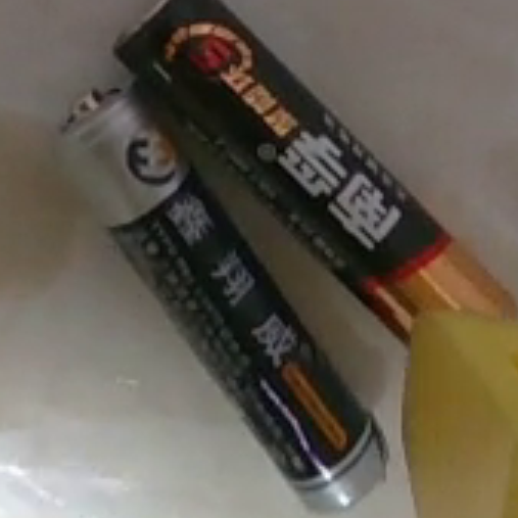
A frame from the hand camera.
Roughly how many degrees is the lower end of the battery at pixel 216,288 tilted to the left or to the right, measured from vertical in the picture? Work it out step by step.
Ends: lower 362,498; upper 83,98
Result: to the right by 35°

